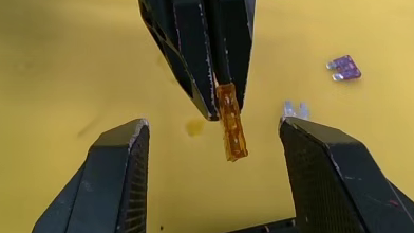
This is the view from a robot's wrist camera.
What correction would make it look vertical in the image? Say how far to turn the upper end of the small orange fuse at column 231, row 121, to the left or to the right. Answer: turn it 10° right
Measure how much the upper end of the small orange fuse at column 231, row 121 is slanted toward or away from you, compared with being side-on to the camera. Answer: 6° toward
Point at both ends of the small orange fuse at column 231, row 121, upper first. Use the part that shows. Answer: column 224, row 84 and column 237, row 159
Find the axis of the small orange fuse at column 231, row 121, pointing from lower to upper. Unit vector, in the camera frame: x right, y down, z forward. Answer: [-0.17, -0.98, -0.08]
